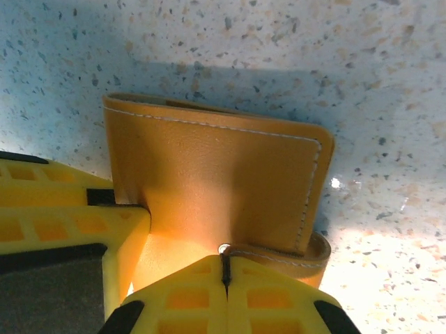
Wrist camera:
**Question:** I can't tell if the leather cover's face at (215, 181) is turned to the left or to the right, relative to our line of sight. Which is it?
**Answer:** Left

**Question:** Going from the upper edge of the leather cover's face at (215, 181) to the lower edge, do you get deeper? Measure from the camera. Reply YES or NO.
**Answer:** YES

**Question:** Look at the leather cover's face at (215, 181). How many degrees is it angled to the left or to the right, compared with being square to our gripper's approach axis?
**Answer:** 17° left

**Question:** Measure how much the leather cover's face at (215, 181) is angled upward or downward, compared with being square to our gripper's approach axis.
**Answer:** 1° down

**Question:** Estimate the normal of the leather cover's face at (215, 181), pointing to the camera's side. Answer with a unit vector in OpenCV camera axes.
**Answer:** x=-0.30, y=0.44, z=-0.85

